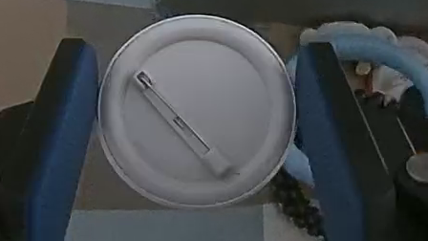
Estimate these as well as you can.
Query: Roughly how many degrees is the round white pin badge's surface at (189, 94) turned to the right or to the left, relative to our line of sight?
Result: right by 3°
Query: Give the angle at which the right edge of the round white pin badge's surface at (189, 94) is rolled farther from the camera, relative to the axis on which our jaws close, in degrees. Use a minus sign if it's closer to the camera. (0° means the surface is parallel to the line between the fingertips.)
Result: 2
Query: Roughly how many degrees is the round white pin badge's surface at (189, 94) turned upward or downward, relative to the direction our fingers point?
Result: up by 40°
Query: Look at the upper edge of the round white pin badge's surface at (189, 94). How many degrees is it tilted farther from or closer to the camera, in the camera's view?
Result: farther by 7°
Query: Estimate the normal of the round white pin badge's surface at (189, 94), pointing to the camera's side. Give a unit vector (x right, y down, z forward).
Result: [0.09, -0.08, -0.99]
